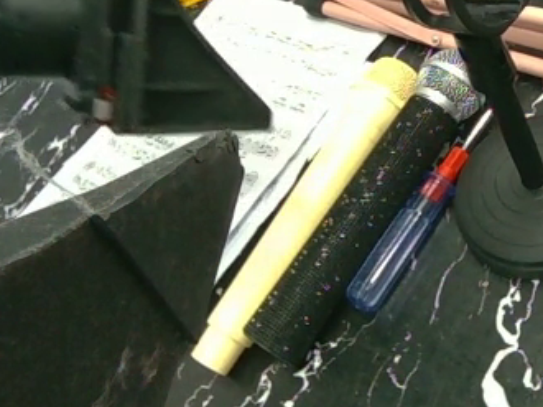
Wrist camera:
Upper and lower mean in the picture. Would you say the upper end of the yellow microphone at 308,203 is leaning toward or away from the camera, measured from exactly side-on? Away
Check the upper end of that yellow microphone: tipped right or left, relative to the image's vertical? Right
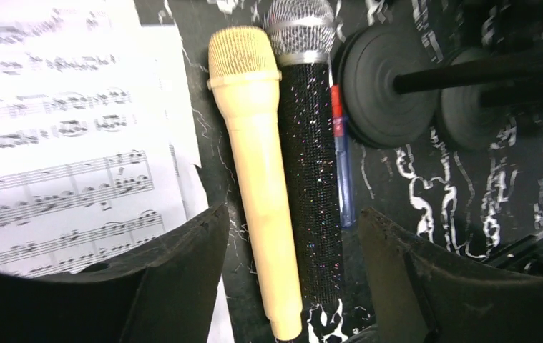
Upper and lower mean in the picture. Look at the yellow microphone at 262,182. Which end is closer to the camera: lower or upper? Upper
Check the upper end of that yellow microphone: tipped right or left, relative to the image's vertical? Left
